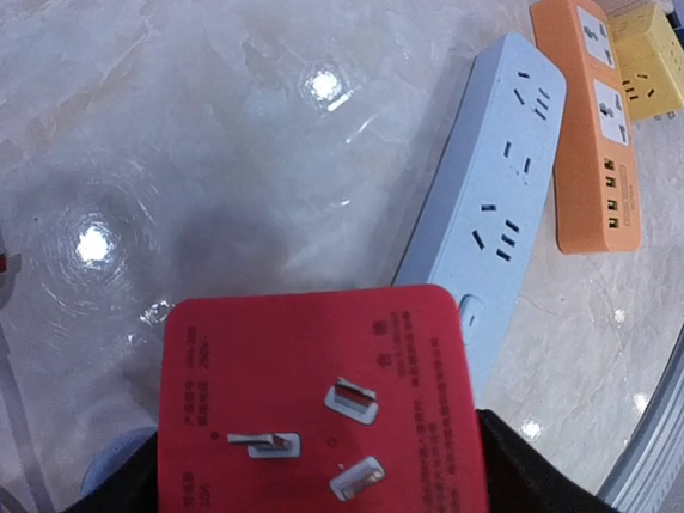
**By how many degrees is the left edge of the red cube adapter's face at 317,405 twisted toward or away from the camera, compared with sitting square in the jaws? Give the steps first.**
Normal (right, down, forward): [0.02, -0.47, -0.88]
Line between the fingertips: [1.00, -0.02, 0.03]
Result: 0°

